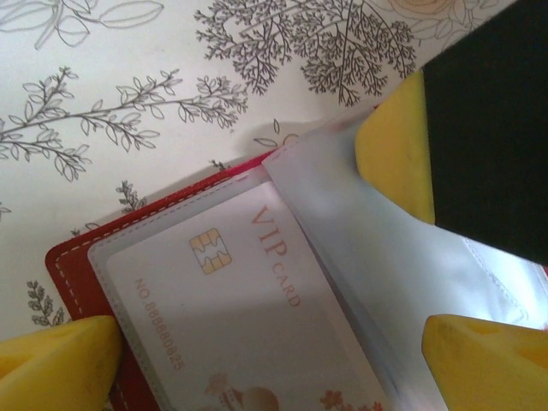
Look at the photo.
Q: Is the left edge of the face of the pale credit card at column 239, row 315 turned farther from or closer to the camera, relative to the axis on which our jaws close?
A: closer to the camera
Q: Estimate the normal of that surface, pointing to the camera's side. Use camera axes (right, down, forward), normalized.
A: [0.15, -0.13, -0.98]
